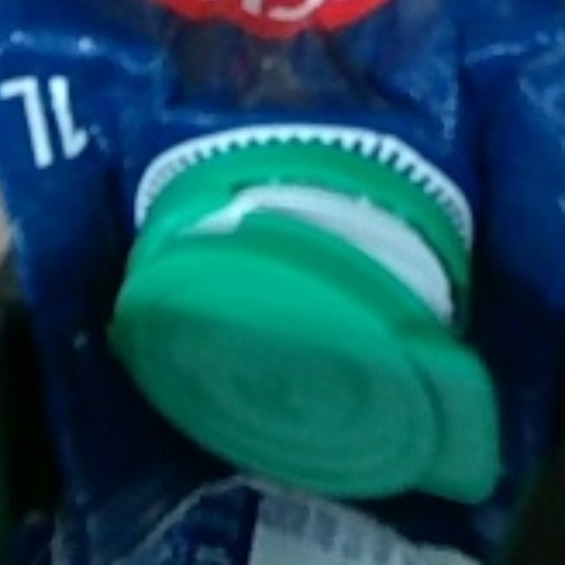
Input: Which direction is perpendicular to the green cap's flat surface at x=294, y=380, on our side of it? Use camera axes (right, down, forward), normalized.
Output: x=-0.29, y=0.69, z=-0.66
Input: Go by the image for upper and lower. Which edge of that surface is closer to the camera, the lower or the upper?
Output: the upper edge
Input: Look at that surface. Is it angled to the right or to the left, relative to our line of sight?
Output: to the left
